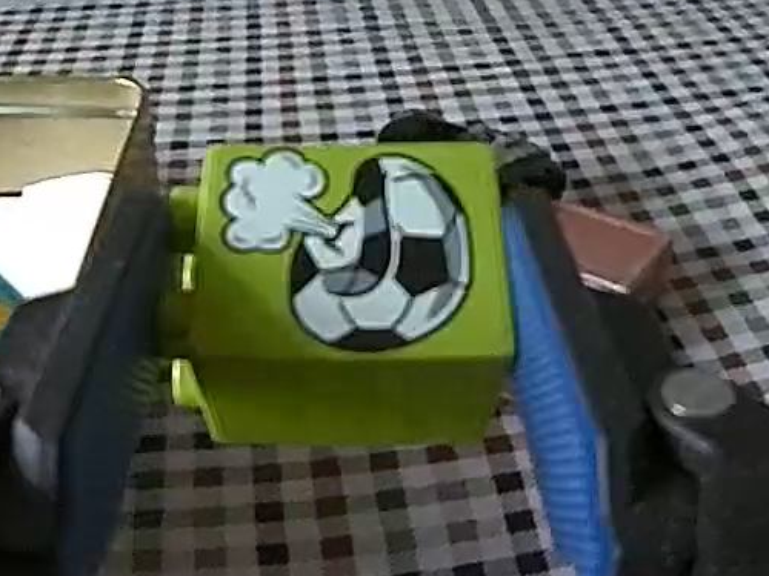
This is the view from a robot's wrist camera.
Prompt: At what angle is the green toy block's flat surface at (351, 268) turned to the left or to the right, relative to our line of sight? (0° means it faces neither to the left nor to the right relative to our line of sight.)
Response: right by 1°

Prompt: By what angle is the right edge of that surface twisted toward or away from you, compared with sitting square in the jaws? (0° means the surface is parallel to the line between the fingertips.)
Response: toward by 1°

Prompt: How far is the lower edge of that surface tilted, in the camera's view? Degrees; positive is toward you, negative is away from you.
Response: 24

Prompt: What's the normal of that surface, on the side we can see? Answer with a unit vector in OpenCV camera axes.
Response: [0.05, -0.39, -0.92]

